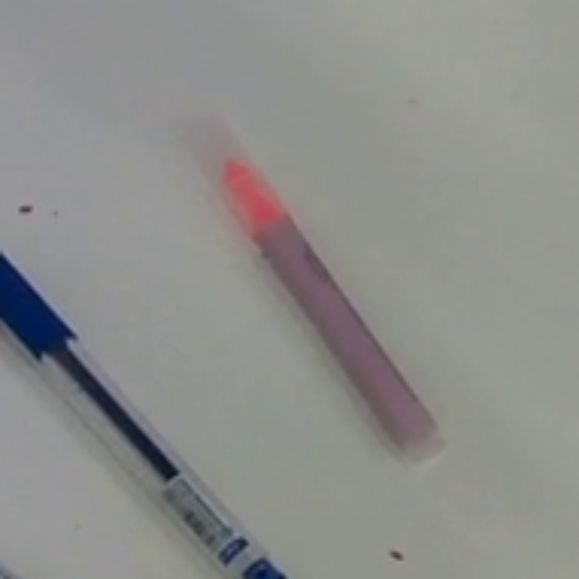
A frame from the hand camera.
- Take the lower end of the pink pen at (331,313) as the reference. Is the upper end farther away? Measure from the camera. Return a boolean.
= True
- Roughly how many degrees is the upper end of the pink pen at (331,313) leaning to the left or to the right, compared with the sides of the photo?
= Left by 35°
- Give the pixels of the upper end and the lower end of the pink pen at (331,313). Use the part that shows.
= (225,161) and (431,457)
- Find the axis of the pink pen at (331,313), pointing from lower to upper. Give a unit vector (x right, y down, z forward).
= (-0.49, -0.77, 0.40)
